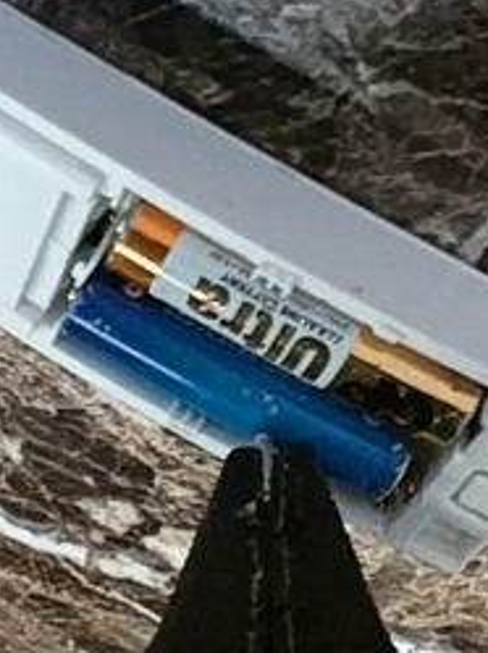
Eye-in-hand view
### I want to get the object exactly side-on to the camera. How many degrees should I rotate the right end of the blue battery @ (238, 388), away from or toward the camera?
0 degrees

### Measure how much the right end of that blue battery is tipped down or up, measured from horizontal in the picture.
Down by 27 degrees

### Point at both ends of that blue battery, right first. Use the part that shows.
(404, 466) and (76, 302)

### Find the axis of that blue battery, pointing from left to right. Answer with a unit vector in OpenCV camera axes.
x=0.89, y=0.46, z=-0.03

